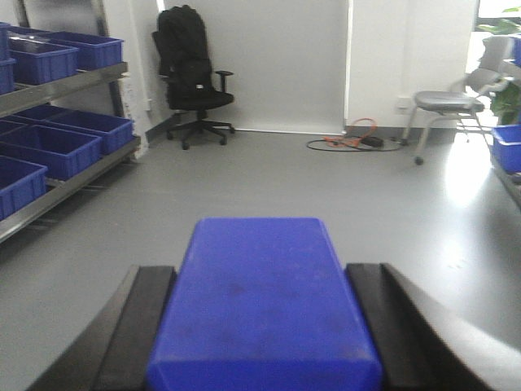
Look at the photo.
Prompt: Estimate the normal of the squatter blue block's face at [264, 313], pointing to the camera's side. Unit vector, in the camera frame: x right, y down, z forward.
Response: x=-0.02, y=-0.90, z=-0.43

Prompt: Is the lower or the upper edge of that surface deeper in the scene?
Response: The upper edge.

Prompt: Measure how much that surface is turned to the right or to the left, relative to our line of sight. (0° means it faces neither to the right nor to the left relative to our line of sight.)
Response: To the left by 1 degree.

